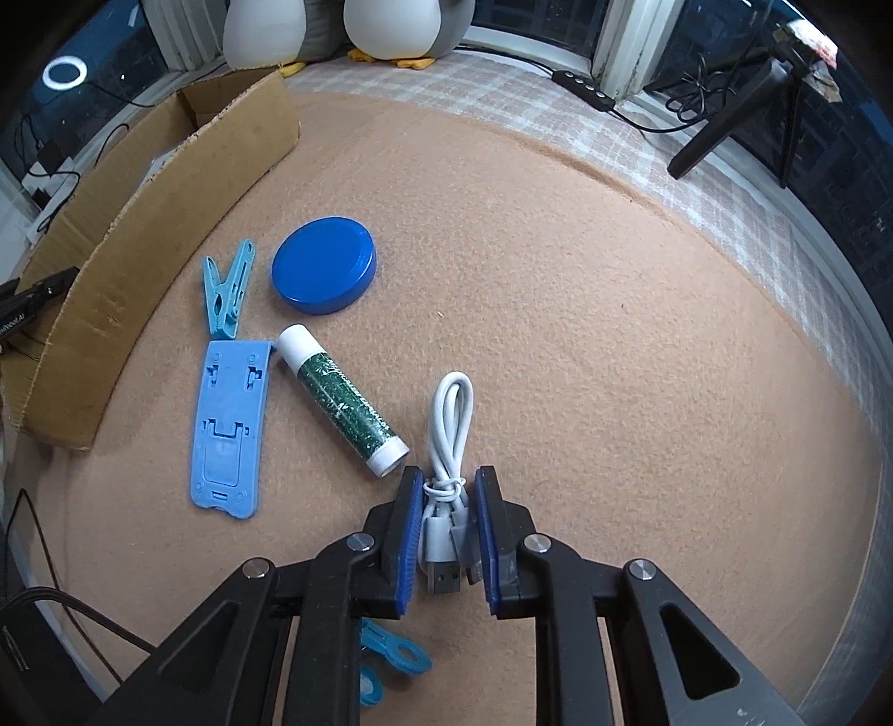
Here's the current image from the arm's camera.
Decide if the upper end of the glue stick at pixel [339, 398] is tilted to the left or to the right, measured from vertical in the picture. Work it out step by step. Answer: Ends: upper [285, 329]; lower [397, 465]
Result: Left
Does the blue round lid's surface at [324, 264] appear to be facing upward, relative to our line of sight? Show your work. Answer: Normal (right, down, forward): (0.03, -0.27, -0.96)
Result: Yes
